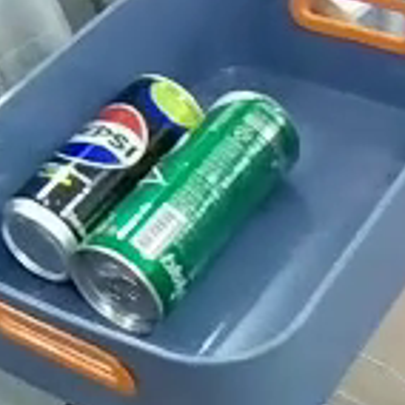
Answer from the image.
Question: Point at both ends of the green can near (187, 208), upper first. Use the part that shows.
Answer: (277, 104) and (99, 313)

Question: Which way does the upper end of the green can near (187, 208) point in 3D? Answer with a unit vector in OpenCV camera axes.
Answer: (0.52, -0.62, 0.58)

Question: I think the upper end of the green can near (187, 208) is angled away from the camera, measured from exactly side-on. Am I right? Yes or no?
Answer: Yes

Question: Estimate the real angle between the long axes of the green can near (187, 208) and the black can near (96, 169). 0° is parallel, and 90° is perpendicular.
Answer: 2°

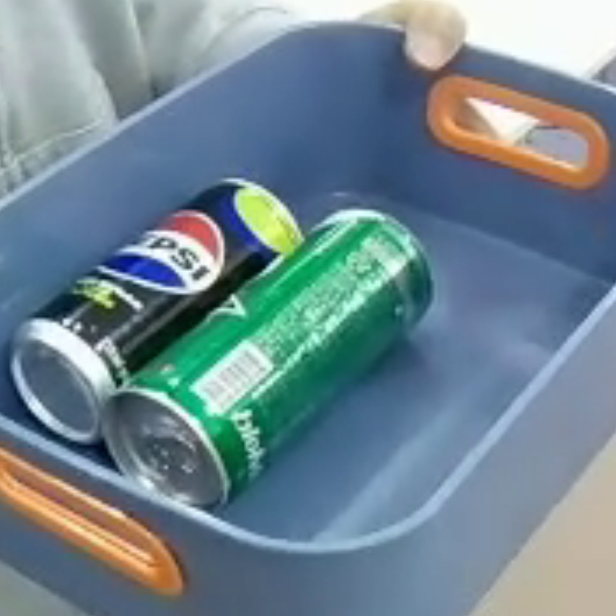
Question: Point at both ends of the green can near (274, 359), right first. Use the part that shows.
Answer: (414, 236) and (136, 484)

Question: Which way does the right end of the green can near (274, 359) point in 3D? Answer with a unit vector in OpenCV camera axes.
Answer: (0.58, -0.51, 0.63)

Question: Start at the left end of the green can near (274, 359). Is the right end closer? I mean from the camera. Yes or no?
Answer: No

